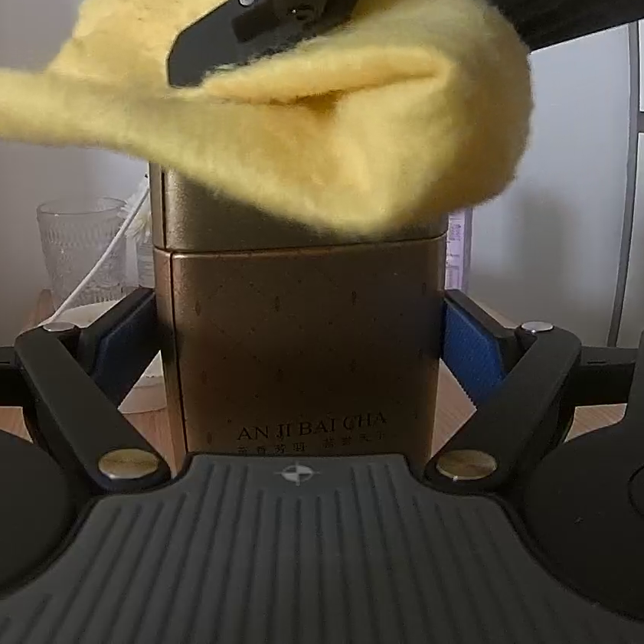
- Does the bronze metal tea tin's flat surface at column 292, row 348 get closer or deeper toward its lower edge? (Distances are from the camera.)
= Deeper.
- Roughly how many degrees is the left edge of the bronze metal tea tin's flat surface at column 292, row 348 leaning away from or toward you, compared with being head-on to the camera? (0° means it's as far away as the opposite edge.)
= Toward by 5°.
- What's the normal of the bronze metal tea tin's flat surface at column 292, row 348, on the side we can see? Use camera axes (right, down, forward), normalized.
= (0.14, 0.33, -0.93)
